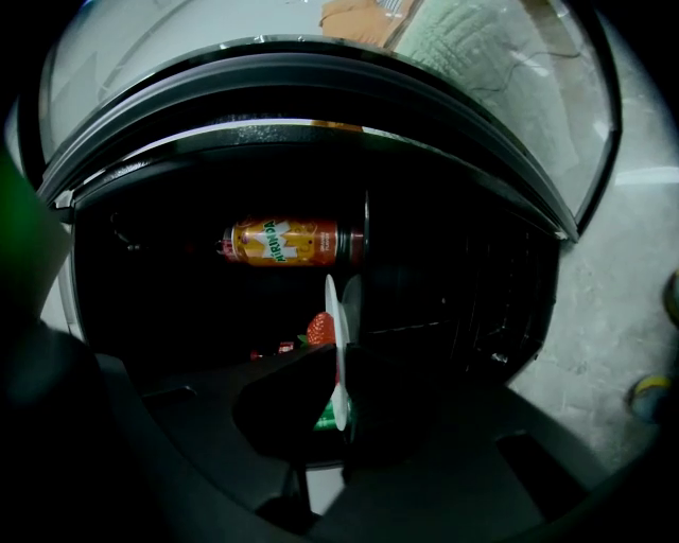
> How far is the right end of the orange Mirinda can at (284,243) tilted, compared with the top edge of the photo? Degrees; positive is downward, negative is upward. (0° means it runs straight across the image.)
2
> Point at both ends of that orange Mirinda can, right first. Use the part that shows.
(343,246) and (222,241)
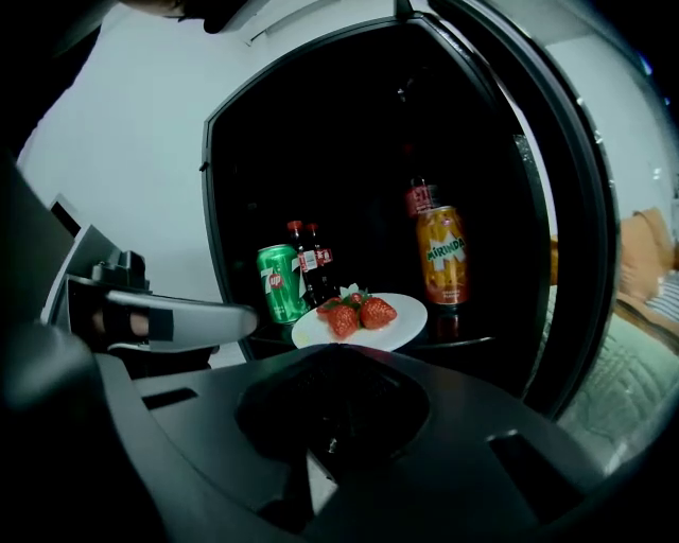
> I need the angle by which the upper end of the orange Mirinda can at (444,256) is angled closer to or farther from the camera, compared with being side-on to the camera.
Closer by 7 degrees
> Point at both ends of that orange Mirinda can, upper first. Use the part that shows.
(436,208) and (448,305)
